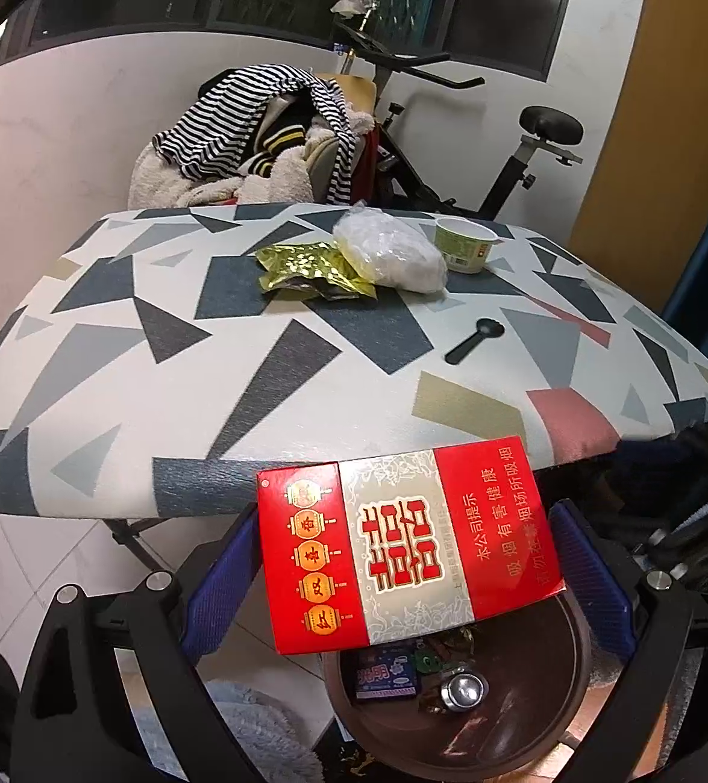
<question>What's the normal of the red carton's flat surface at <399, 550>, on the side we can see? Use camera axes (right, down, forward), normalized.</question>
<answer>x=0.00, y=-0.52, z=-0.86</answer>
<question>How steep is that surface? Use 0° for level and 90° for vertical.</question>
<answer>17 degrees.</answer>
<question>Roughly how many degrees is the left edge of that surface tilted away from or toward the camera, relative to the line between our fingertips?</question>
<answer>7 degrees toward.</answer>
